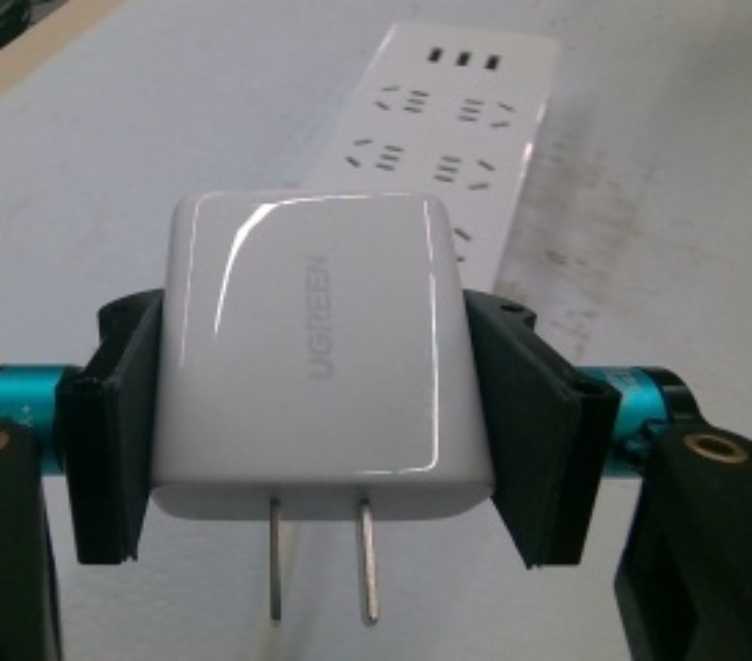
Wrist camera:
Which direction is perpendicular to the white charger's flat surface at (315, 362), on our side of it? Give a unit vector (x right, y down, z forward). [0.15, -0.45, -0.88]
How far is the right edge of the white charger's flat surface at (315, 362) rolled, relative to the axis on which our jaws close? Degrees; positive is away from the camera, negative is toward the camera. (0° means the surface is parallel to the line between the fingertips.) -2
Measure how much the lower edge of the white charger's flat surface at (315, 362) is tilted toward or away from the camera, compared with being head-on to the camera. 24° toward the camera.
